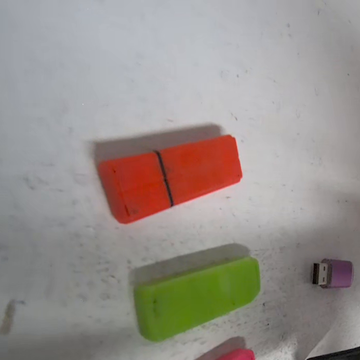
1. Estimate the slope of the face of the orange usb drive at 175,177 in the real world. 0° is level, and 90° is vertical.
2 degrees.
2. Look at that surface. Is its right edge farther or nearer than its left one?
Farther.
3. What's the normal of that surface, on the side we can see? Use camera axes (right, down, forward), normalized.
[0.65, -0.07, -0.75]
